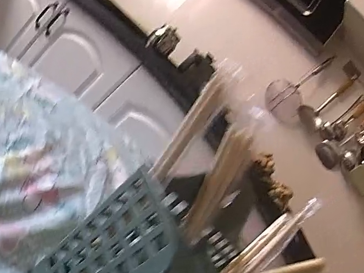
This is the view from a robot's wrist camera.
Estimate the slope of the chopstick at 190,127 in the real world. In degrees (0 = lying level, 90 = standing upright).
75°
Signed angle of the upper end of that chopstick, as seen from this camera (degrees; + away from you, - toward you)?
-10
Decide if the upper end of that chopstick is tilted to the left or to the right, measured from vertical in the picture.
to the right
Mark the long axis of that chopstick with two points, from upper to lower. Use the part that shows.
224,77 and 154,178
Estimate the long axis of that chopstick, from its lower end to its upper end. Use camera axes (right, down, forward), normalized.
(0.58, -0.79, -0.20)
